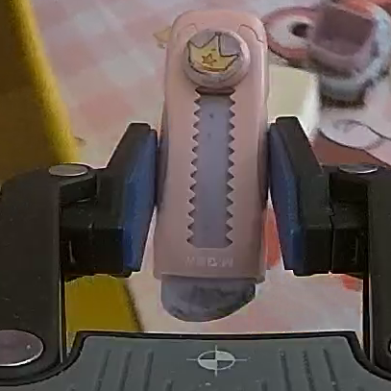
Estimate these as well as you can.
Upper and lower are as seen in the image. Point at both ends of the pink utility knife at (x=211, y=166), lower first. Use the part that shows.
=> (x=211, y=321) and (x=212, y=10)
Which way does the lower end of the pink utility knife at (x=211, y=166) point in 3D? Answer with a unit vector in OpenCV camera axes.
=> x=-0.01, y=0.98, z=-0.17
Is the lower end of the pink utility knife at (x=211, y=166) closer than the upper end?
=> yes
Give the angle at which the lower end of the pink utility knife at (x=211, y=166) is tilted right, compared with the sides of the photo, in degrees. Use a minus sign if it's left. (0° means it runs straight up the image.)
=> 0
